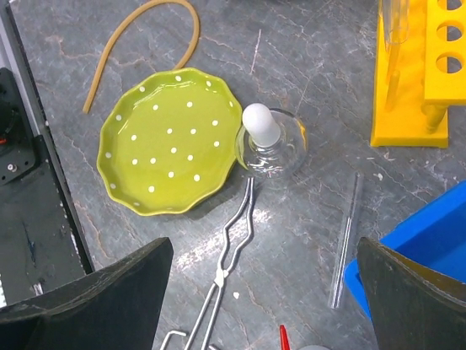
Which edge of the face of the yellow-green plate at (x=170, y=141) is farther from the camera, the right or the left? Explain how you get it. Normal (right, down, forward): [-0.31, -0.31, -0.90]
Result: the left edge
